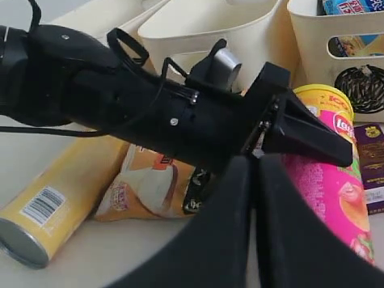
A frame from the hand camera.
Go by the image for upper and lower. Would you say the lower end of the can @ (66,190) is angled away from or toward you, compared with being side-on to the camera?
Toward.
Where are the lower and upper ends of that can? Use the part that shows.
(10,255) and (115,134)
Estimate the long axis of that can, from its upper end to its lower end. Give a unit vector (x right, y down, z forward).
(-0.39, 0.64, -0.66)
